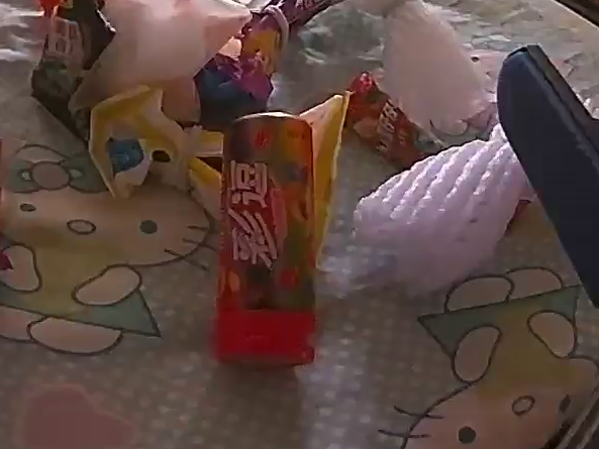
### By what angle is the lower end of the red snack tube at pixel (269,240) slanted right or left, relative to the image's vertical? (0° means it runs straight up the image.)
left by 1°

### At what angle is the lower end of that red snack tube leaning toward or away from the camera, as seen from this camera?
toward the camera by 12°

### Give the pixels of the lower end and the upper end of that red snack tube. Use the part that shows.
(267,365) and (271,113)

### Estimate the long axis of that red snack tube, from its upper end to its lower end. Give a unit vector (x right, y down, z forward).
(0.02, 0.97, -0.23)

